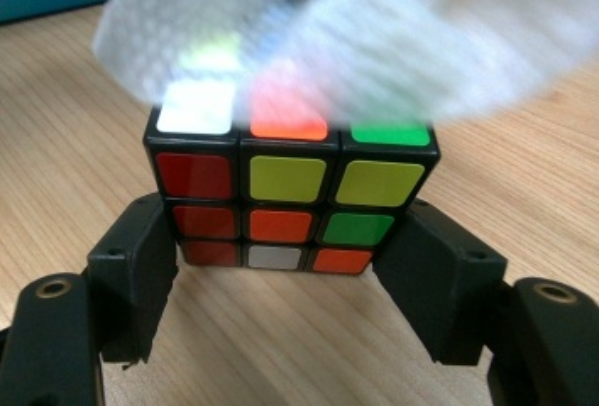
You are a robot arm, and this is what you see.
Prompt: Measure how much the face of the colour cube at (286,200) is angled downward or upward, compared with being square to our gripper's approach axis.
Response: Down by 36 deg.

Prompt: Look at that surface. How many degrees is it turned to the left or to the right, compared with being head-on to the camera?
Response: Right by 1 deg.

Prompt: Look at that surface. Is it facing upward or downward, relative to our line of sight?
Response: Down.

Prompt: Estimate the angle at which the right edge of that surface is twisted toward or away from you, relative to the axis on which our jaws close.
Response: Toward by 4 deg.

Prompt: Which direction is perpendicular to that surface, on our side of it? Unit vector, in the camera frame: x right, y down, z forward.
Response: x=0.03, y=0.81, z=-0.59

